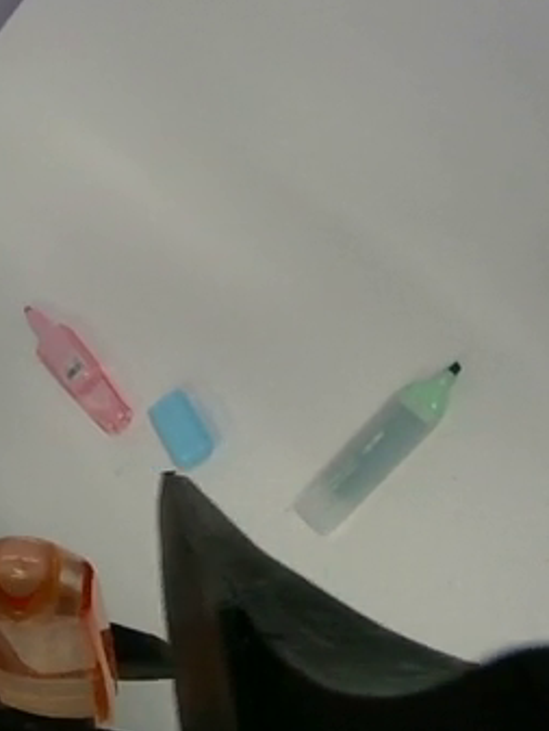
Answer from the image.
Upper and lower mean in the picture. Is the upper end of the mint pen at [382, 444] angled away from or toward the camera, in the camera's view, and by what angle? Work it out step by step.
Ends: upper [460, 364]; lower [306, 522]
Axis, lower to upper (right, down, forward): [0.66, -0.74, -0.08]
Result: 4 degrees toward the camera
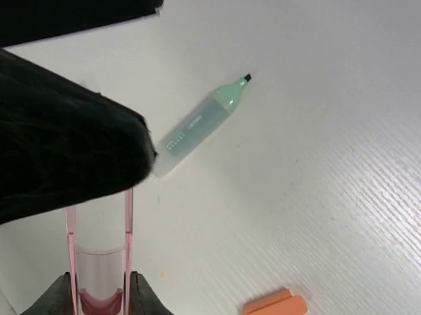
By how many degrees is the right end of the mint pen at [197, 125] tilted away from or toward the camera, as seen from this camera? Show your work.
Ends: right [251, 75]; left [149, 170]
Axis, left to right (right, down, forward): [0.75, -0.66, -0.07]
Result: 2 degrees toward the camera
